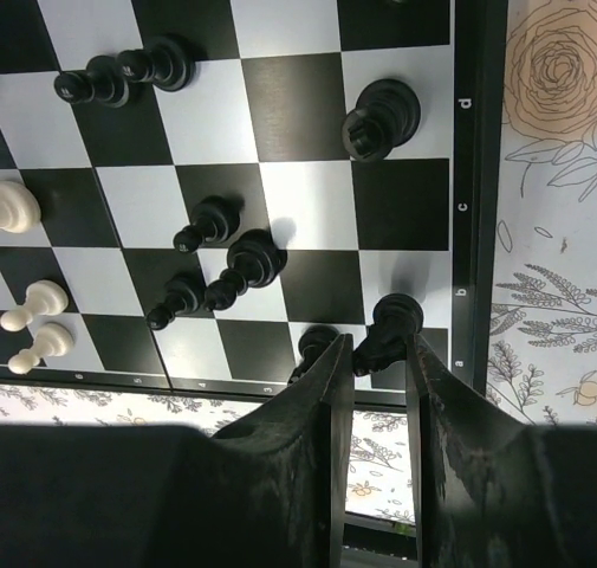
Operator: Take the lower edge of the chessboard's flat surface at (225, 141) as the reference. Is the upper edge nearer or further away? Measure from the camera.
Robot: Nearer
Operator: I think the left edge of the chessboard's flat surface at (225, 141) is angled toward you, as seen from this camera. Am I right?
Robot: No
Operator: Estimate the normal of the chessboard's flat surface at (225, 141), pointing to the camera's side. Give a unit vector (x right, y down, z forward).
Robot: x=-0.31, y=0.47, z=-0.83
